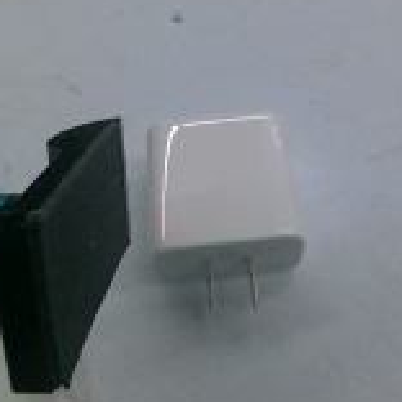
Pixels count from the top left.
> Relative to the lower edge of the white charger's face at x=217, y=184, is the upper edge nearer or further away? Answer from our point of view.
Further away.
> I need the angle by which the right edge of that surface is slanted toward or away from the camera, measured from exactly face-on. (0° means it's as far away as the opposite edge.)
3° toward.
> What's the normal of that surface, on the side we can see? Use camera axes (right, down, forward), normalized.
(-0.07, -0.53, -0.85)
